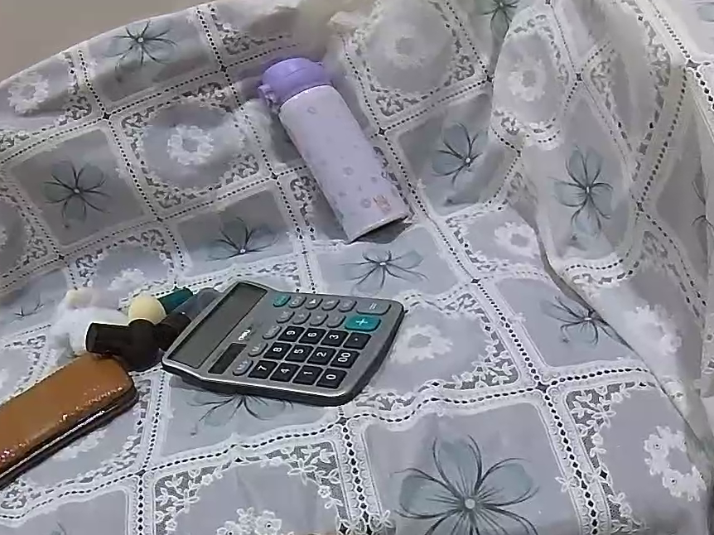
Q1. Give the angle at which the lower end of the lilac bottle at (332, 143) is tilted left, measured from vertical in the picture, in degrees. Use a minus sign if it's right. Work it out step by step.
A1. Ends: lower (379, 229); upper (281, 60)
Result: -30

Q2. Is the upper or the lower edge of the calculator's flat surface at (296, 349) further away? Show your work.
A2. Normal (right, down, forward): [-0.14, -0.87, -0.47]
Result: the upper edge

